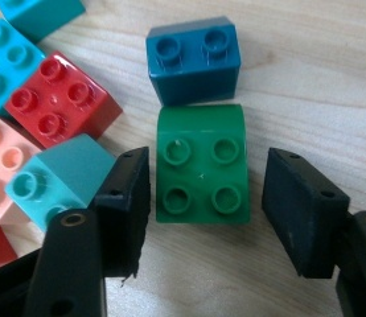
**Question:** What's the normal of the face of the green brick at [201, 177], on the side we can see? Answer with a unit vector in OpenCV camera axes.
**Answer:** x=-0.13, y=-0.05, z=-0.99

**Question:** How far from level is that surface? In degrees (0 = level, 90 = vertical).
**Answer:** 8°

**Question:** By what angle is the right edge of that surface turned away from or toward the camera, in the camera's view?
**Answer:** 4° toward

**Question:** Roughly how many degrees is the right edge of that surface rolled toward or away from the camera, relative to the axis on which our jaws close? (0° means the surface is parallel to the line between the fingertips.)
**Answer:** 9° toward

